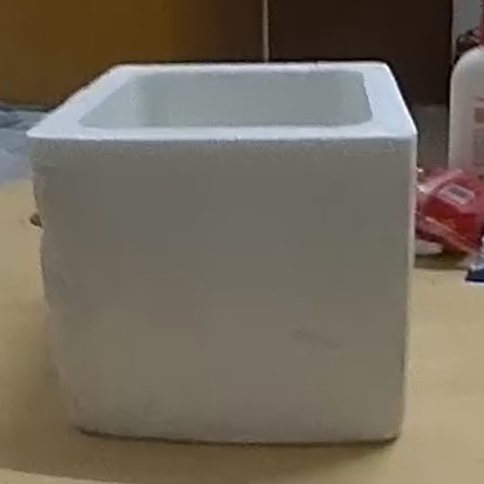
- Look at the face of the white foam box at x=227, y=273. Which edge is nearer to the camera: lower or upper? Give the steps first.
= Normal (right, down, forward): [-0.07, 0.39, -0.92]
Result: The upper edge.
